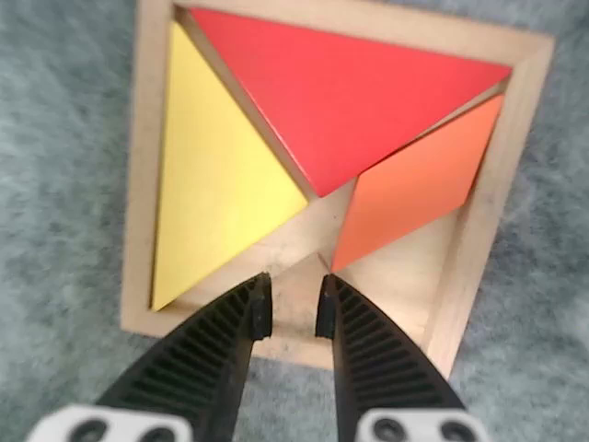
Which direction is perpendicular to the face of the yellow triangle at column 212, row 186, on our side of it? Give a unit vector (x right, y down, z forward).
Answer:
[-0.11, 0.25, -0.96]
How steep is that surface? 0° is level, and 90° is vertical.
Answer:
2°
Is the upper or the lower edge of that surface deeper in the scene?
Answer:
the lower edge
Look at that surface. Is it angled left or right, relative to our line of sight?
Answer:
left
